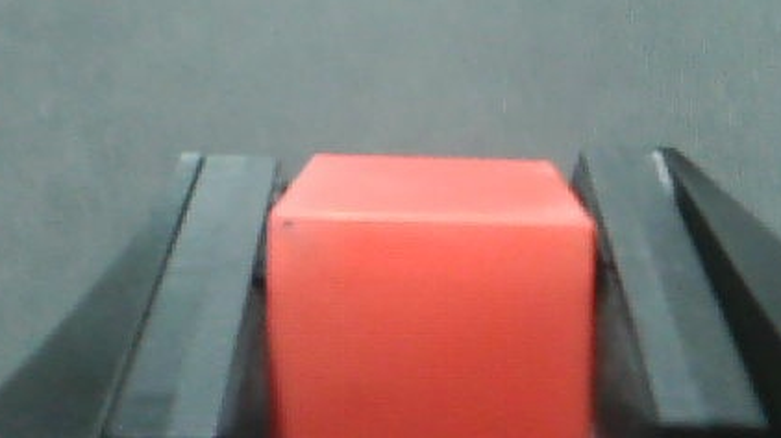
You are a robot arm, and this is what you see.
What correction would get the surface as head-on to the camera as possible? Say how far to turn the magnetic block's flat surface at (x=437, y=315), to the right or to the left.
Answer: 0 degrees
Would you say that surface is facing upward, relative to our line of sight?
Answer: no
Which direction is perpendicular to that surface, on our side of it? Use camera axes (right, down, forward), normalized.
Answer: [-0.04, 0.31, -0.95]
